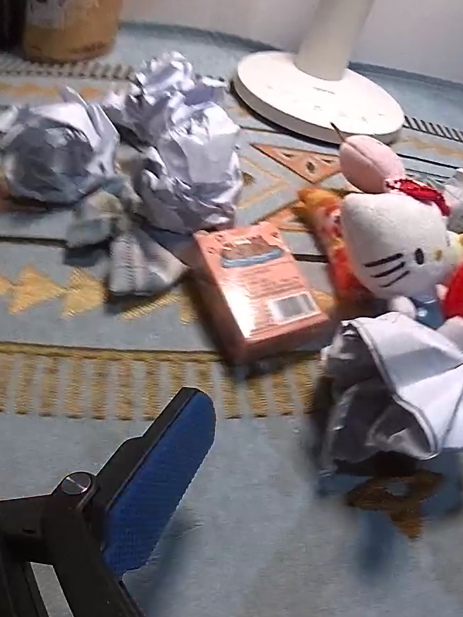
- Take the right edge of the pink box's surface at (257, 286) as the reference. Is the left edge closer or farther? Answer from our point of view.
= closer
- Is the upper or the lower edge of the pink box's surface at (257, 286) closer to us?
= lower
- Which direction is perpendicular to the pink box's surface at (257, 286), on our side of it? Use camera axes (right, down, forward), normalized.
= x=0.18, y=-0.54, z=-0.82
